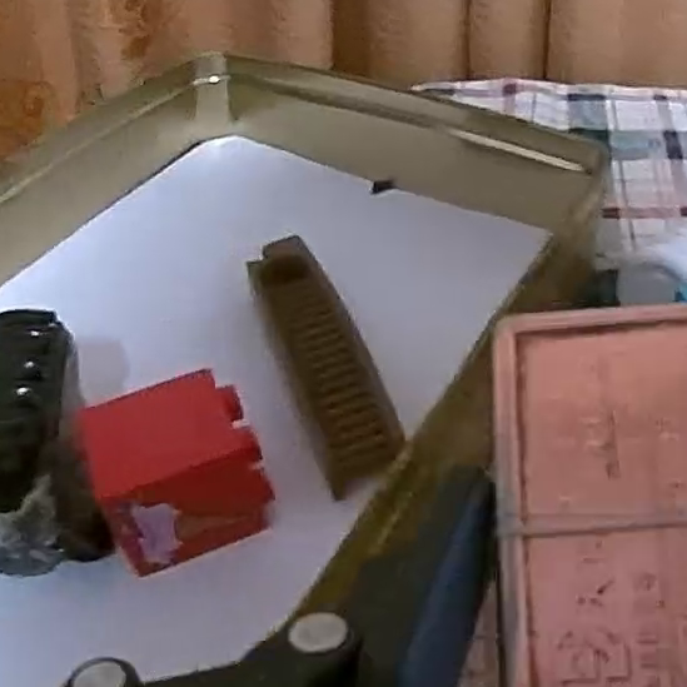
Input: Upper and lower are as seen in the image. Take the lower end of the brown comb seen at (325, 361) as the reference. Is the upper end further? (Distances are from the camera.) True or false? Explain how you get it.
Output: Ends: upper (278, 239); lower (379, 482)
Axis, lower to upper (right, down, forward): x=-0.29, y=-0.63, z=0.72
Result: true
